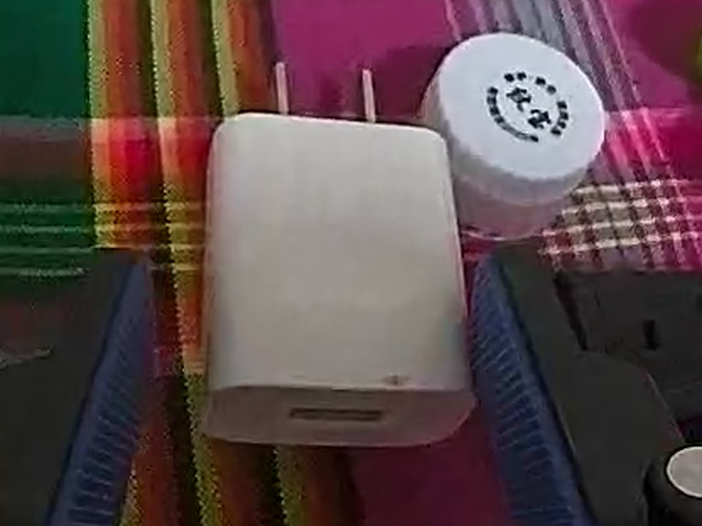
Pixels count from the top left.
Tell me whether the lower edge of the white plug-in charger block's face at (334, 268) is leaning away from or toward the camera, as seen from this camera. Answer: toward
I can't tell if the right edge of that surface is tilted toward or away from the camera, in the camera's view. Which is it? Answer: away
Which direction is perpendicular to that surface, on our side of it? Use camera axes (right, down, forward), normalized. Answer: x=0.21, y=-0.46, z=-0.86
